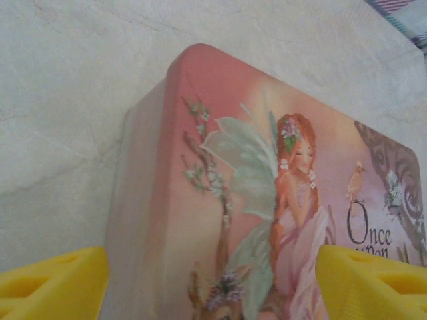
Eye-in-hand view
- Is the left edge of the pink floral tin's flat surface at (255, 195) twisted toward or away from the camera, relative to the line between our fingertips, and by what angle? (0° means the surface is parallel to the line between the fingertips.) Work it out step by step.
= Normal (right, down, forward): [0.58, -0.13, -0.81]
Line between the fingertips: [1.00, -0.01, 0.01]
Result: 34 deg toward the camera
